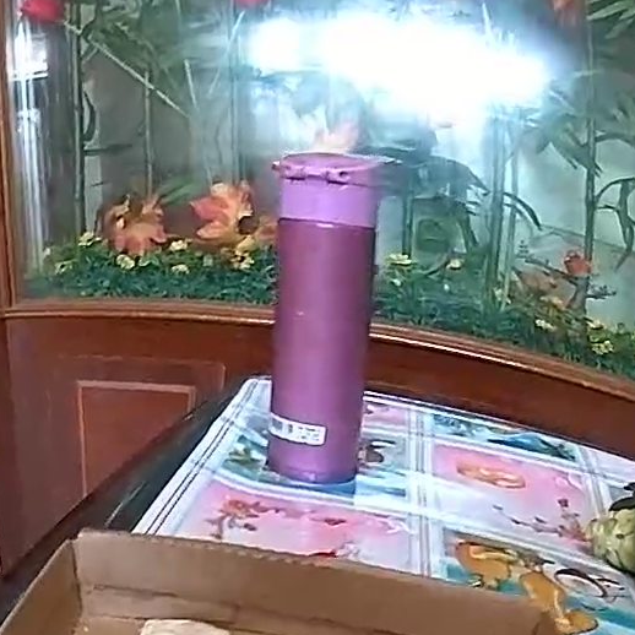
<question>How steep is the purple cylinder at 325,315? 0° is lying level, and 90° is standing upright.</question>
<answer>89 degrees</answer>
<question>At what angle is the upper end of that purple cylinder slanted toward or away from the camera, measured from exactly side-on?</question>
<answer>7 degrees toward the camera</answer>
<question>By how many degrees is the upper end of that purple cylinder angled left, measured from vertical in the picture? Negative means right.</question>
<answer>-4</answer>
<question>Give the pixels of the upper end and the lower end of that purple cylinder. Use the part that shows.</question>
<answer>334,151 and 309,482</answer>
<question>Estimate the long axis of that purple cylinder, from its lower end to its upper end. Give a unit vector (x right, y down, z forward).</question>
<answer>x=0.10, y=-0.99, z=-0.12</answer>
